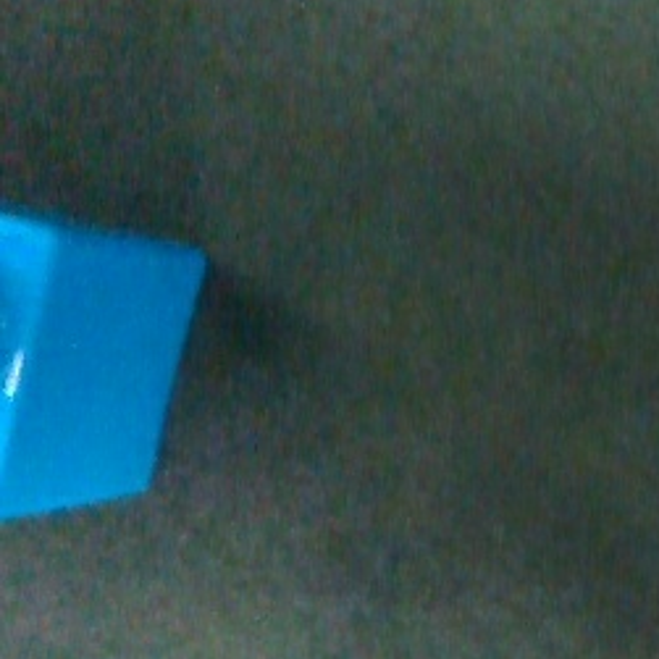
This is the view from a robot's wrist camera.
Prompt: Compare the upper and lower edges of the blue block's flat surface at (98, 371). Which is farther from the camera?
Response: The lower edge.

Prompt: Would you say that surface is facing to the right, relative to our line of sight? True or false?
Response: True.

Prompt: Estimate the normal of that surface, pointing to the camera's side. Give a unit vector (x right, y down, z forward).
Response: (0.92, 0.22, -0.33)

